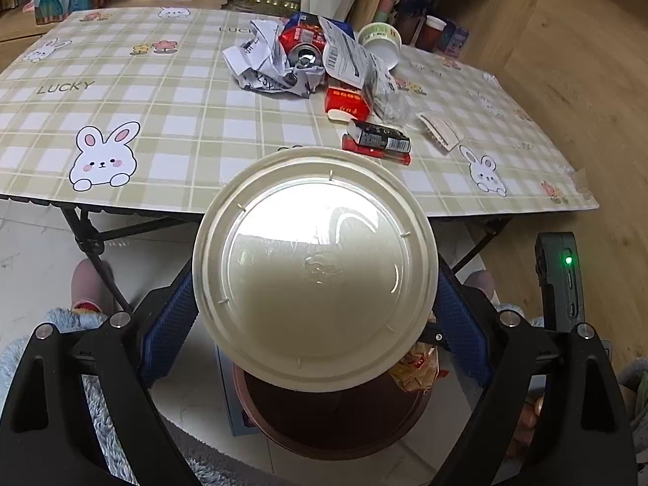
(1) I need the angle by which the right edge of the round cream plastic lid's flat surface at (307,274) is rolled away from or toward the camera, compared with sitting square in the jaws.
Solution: 1° toward the camera
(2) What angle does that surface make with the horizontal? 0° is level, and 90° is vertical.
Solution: 27°
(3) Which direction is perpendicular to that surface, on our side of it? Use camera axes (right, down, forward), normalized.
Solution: (0.03, -0.16, -0.99)
